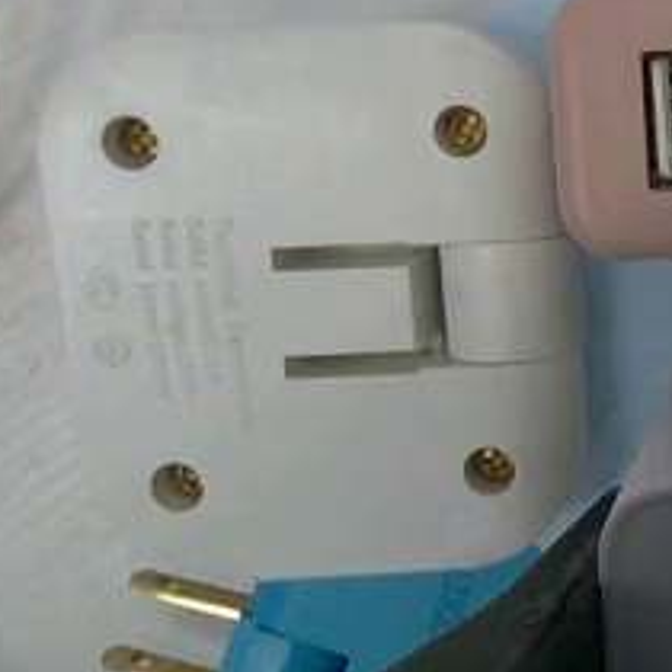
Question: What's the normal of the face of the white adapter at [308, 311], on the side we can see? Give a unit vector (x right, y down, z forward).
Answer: (-0.29, 0.20, -0.93)

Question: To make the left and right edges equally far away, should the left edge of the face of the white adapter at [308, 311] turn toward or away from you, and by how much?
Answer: Turn it toward me by 18 degrees.

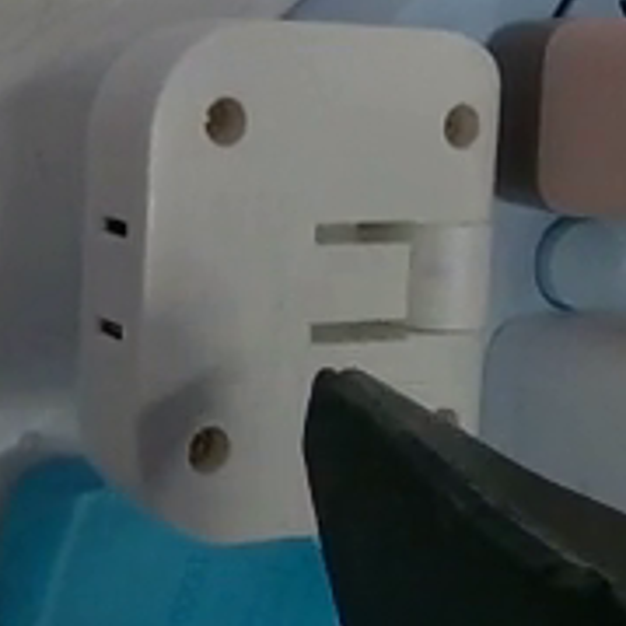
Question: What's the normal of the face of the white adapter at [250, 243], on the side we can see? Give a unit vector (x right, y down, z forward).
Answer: (0.58, 0.17, -0.80)

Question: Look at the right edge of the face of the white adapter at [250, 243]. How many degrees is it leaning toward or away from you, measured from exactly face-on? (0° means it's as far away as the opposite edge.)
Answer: Away from me by 33 degrees.

